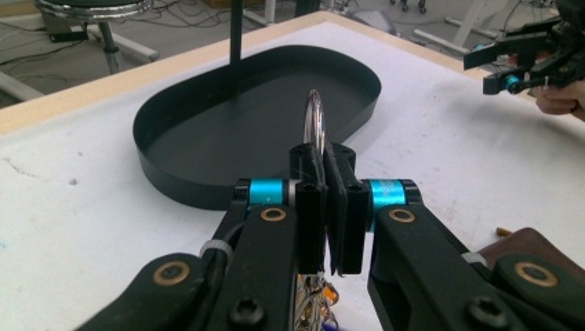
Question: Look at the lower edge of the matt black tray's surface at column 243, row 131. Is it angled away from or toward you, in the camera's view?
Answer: Toward

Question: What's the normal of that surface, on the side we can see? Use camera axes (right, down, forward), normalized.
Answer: [0.15, -0.70, -0.70]

